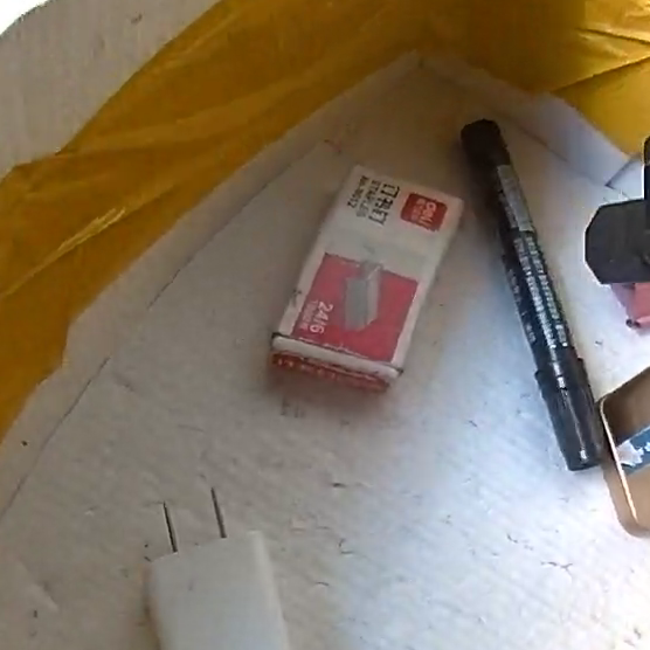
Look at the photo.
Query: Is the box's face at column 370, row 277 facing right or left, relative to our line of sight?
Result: Right.
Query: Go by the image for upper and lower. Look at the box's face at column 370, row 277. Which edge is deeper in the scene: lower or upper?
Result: Upper.
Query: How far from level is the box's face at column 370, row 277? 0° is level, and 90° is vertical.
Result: 2 degrees.
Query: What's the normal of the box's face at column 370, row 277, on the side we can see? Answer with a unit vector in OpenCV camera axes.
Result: [0.17, -0.49, -0.86]
